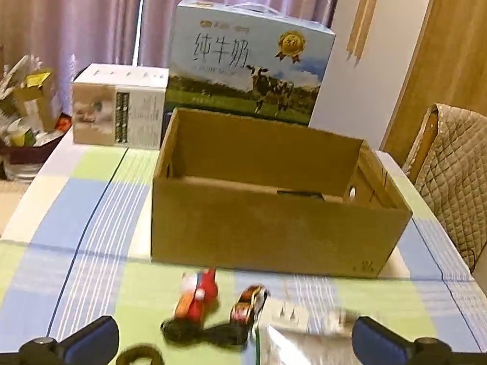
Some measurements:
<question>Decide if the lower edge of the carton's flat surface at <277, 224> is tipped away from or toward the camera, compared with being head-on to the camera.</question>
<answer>away from the camera</answer>
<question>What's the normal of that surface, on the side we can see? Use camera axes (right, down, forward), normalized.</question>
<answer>[0.05, 0.56, -0.83]</answer>
